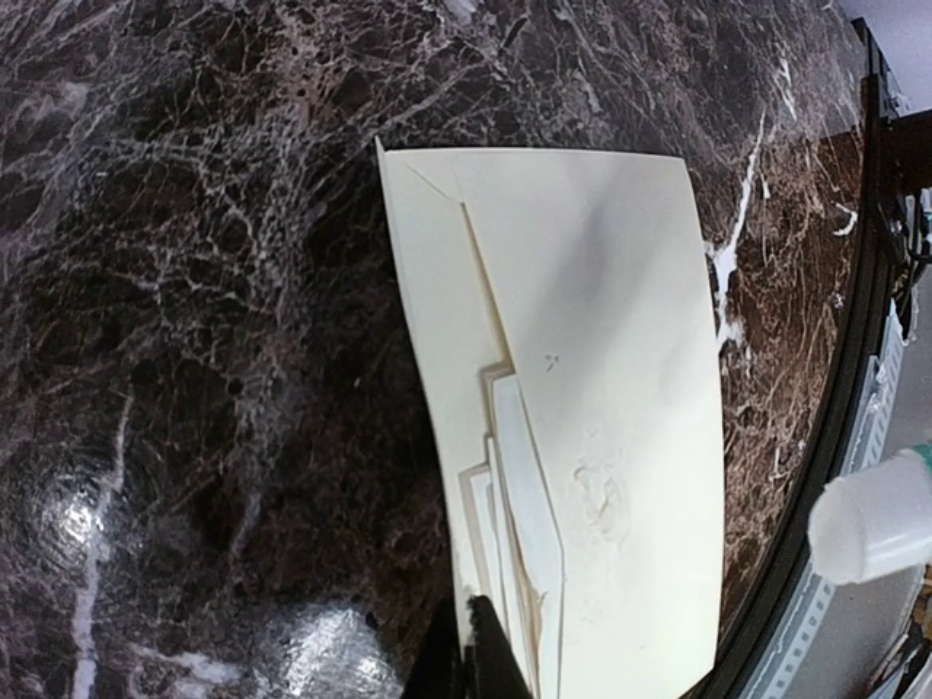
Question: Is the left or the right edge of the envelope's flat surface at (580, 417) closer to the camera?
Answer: Left.

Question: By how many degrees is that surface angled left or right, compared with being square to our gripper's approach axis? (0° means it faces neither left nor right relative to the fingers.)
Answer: 29 deg right.

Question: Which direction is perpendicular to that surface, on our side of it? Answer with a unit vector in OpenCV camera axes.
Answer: (0.45, -0.02, -0.89)

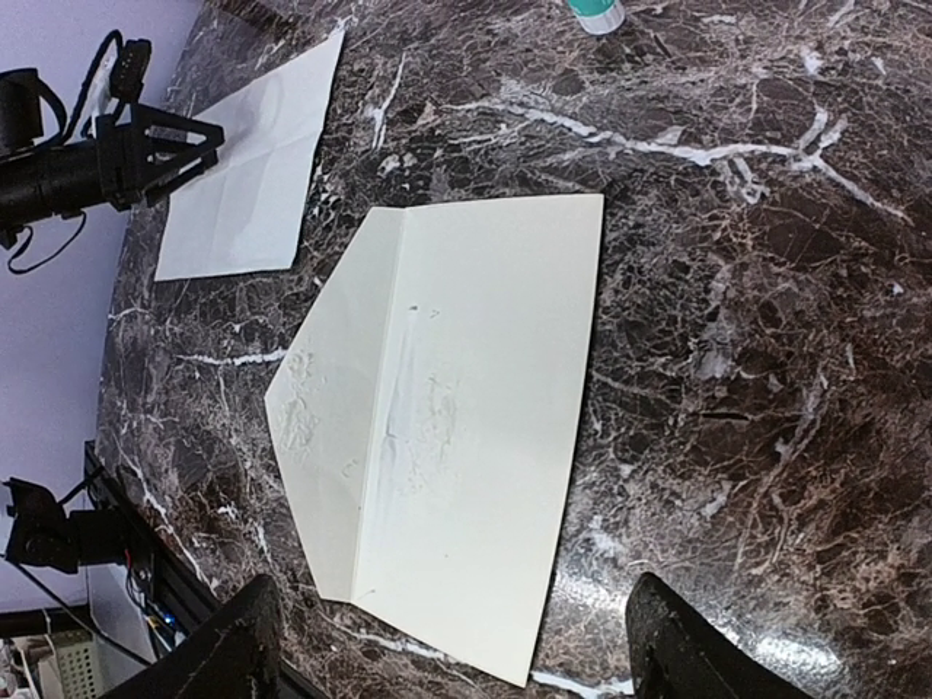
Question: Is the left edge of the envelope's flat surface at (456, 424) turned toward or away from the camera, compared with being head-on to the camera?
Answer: Away.

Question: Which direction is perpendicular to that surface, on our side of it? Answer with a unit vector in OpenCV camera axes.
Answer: (-0.54, -0.11, -0.83)

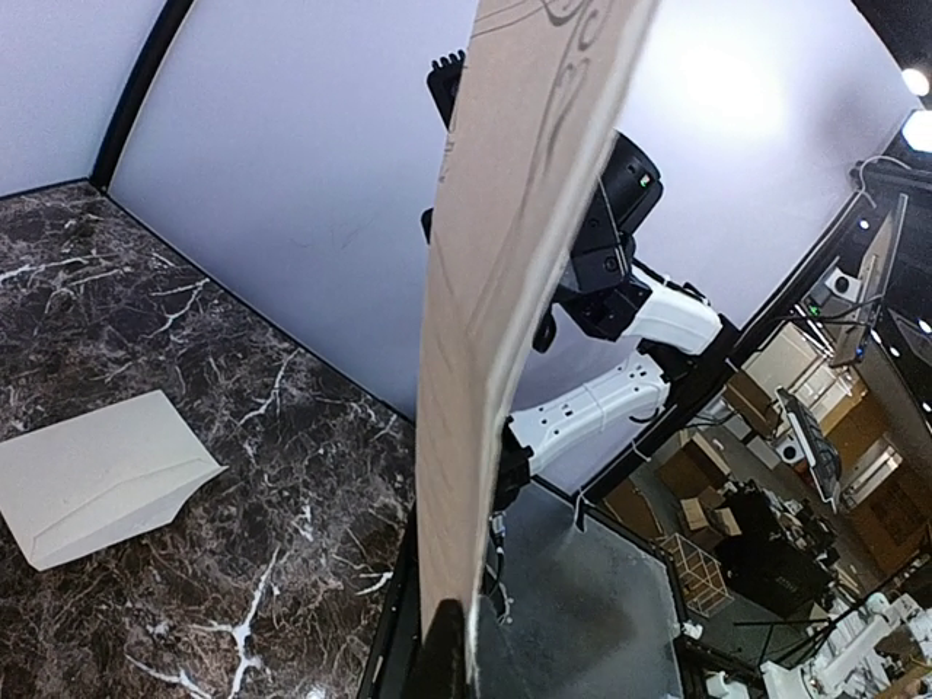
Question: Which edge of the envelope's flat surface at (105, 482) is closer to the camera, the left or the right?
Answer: Left.

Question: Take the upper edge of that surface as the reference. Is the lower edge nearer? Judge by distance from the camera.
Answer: Yes.

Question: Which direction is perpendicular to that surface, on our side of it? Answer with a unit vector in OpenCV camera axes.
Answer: (0.59, -0.72, -0.38)

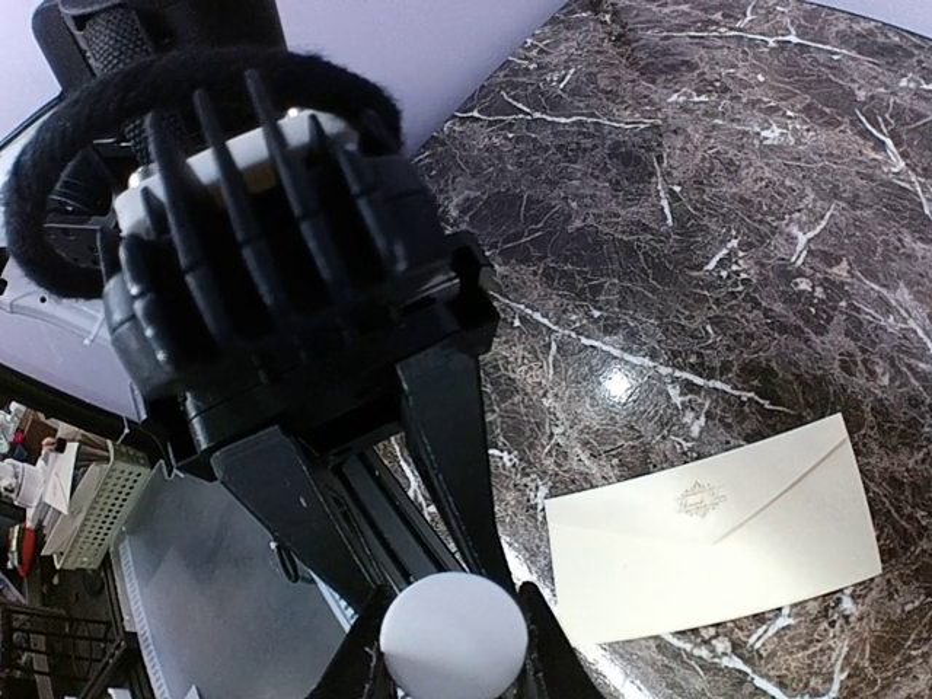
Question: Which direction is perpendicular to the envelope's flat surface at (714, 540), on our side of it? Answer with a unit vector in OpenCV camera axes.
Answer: (-0.49, -0.40, -0.77)

